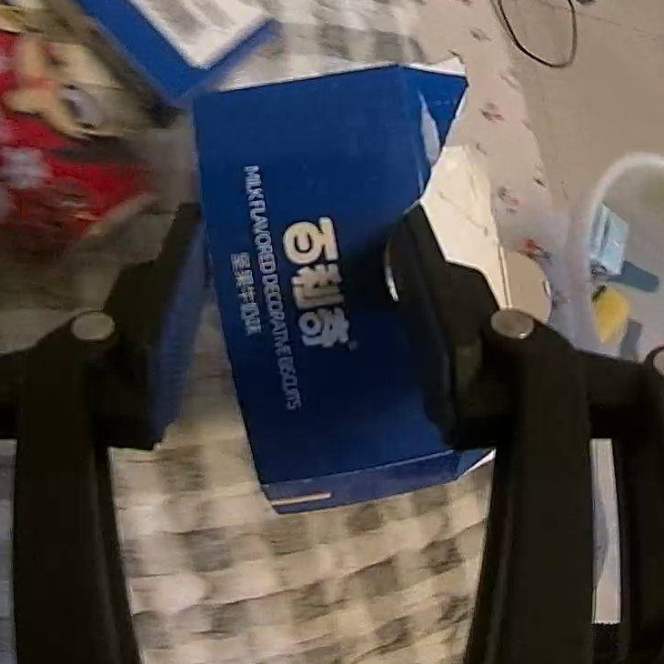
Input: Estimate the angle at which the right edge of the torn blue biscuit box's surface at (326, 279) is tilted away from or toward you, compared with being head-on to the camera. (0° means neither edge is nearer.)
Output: 3 deg away
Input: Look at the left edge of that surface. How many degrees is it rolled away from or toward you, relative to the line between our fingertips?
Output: 1 deg away
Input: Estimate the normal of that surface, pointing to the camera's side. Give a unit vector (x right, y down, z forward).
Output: [0.06, 0.18, -0.98]
